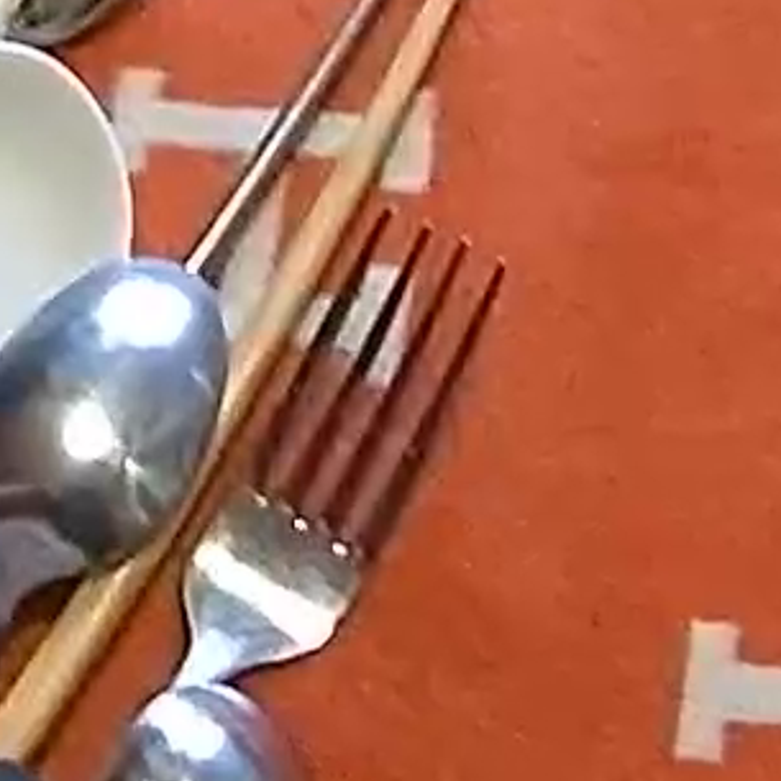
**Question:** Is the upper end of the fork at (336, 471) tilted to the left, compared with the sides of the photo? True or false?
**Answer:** false

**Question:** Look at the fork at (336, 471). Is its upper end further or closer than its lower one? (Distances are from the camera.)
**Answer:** further

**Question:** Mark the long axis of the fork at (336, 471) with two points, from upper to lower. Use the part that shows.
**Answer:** (464, 241) and (196, 696)

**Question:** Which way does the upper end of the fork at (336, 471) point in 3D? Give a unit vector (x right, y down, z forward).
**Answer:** x=0.46, y=-0.80, z=0.37

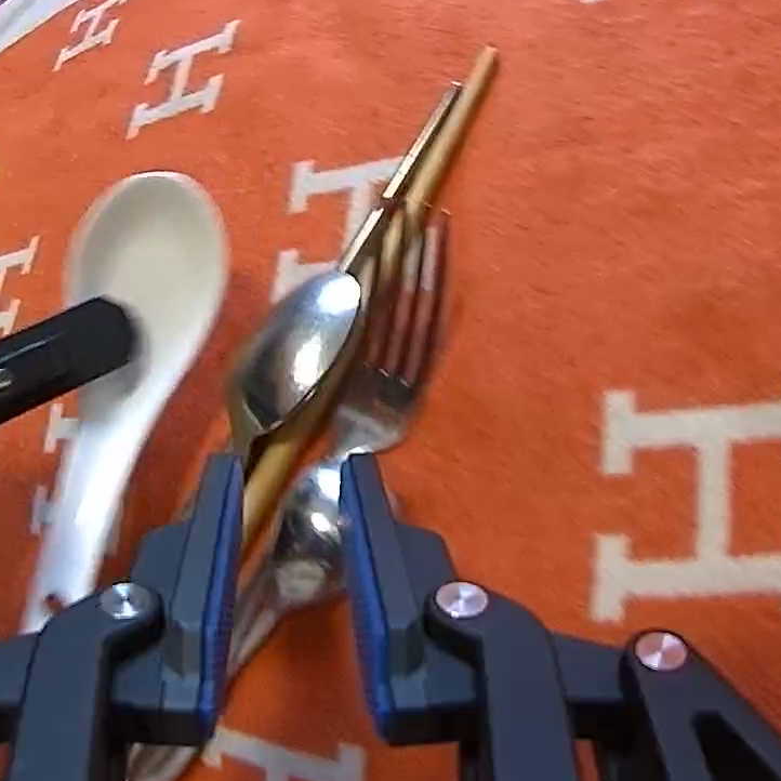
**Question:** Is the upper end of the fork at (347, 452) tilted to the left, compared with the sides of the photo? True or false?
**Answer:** false

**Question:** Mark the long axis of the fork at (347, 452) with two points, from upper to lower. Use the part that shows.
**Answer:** (449, 214) and (233, 684)

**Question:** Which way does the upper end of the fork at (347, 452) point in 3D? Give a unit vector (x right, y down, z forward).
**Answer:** x=0.39, y=-0.90, z=0.17

